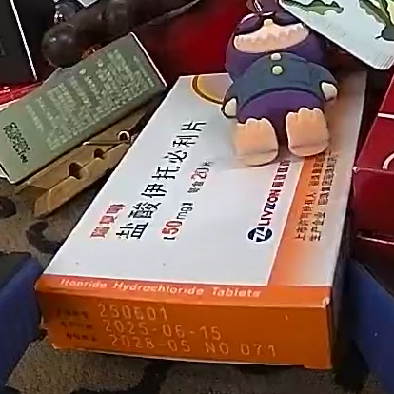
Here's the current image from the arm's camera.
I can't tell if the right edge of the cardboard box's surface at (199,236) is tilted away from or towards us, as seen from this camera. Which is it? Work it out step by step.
Normal (right, down, forward): (-0.16, -0.80, -0.58)
Result: Towards us
